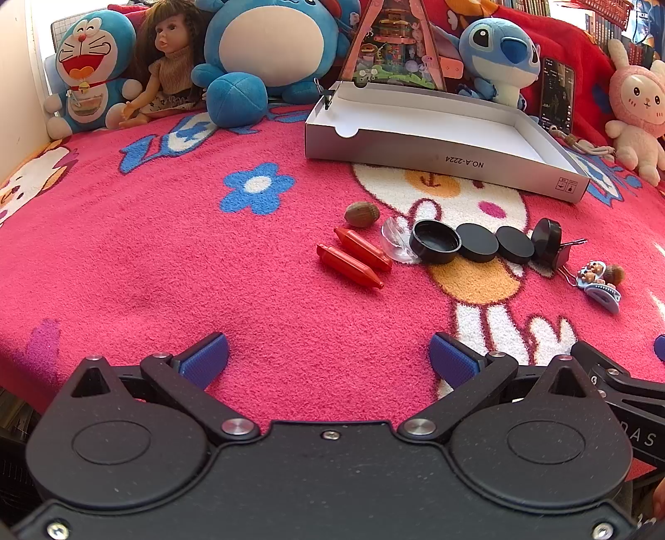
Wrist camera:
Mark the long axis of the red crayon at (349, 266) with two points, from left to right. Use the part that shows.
(316, 246) and (383, 286)
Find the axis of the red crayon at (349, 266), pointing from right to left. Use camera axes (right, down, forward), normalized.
(-0.80, -0.49, 0.35)
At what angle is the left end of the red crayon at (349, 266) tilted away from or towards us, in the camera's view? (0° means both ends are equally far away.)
18 deg away from us.
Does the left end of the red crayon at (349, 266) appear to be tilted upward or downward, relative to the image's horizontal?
Upward.
